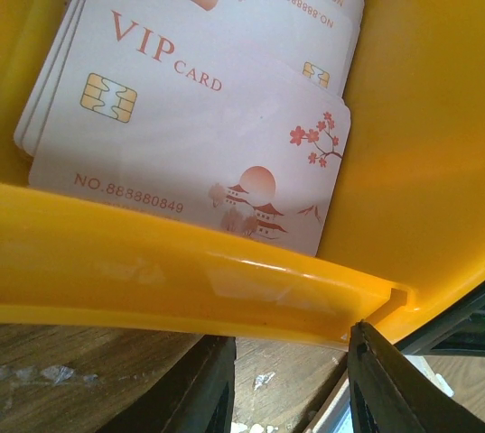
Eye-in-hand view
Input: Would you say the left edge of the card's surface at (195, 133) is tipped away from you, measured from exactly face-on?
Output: no
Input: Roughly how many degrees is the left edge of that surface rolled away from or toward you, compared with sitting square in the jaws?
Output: 31° toward
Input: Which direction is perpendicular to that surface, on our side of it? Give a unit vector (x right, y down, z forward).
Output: [0.39, 0.01, -0.92]
